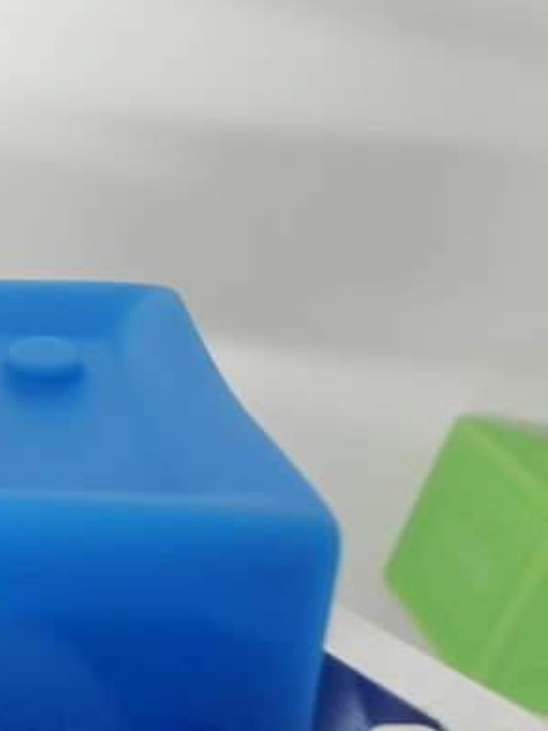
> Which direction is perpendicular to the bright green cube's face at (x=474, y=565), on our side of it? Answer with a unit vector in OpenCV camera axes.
(-0.88, -0.24, -0.41)
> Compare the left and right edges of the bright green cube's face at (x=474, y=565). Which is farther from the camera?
Left.
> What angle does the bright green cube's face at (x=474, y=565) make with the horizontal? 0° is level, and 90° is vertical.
88°.
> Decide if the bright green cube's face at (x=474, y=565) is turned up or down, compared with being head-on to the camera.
Up.
